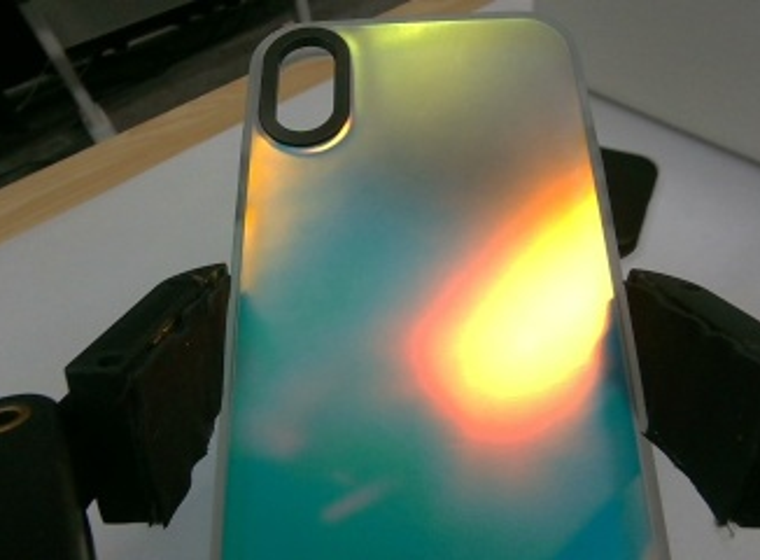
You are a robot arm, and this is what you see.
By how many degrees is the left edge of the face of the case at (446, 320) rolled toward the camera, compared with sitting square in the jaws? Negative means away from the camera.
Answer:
1
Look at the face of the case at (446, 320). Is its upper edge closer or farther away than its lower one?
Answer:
farther away
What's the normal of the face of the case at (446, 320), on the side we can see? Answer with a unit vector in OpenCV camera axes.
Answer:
[0.01, -0.25, -0.97]
